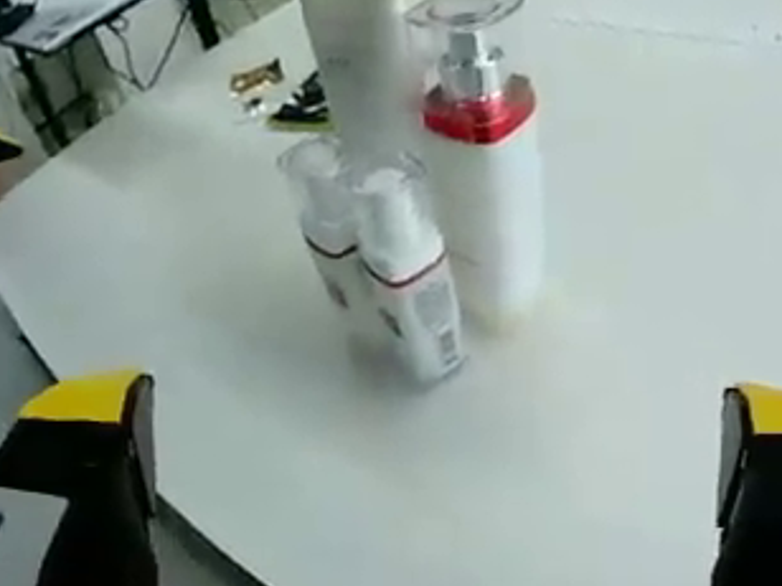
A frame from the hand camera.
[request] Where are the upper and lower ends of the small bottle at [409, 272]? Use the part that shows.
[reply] [378, 162] and [441, 381]
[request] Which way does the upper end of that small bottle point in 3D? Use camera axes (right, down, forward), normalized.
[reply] (-0.23, -0.72, -0.66)
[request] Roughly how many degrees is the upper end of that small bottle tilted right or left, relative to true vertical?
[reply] Left by 1°
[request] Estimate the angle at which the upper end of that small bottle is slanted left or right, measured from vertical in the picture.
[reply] Left by 16°
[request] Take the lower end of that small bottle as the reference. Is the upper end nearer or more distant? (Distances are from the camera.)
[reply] Nearer
